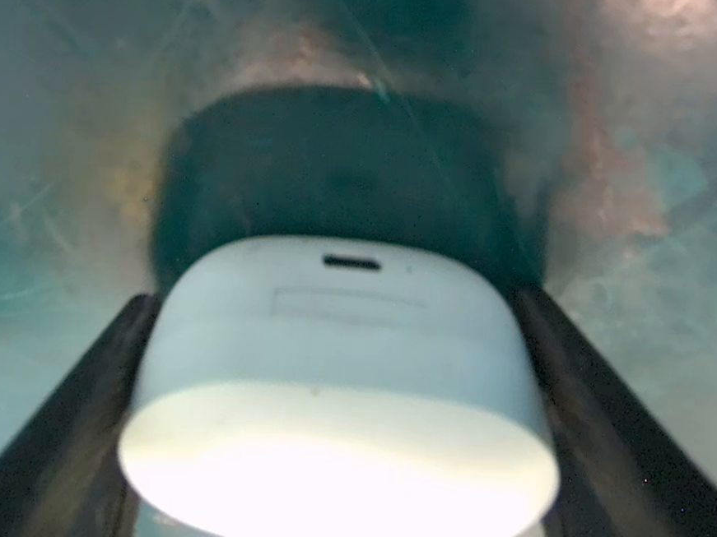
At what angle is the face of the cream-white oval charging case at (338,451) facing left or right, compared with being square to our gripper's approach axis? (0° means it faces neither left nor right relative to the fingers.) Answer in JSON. {"direction": "left", "degrees": 2}
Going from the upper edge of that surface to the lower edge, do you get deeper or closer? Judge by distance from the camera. deeper
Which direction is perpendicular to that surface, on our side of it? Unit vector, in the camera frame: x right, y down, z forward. [0.01, 0.69, -0.72]
